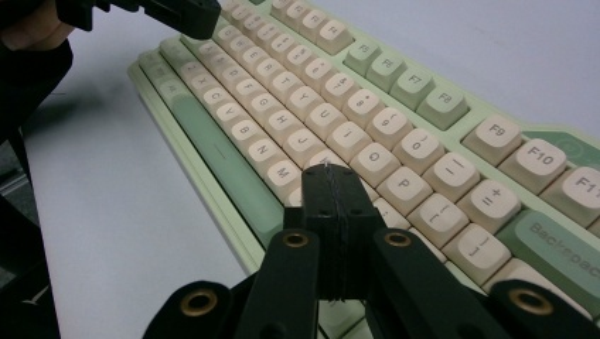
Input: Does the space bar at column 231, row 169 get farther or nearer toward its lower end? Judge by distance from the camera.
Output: Nearer
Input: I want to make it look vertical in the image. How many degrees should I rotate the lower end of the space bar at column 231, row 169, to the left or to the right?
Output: Turn it left by 36°
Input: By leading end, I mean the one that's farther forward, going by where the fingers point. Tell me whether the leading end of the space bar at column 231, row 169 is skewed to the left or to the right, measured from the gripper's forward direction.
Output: Left
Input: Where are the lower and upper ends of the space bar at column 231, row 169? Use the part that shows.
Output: column 279, row 235 and column 180, row 98
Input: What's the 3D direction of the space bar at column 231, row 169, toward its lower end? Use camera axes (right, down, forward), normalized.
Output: (0.57, 0.63, -0.52)
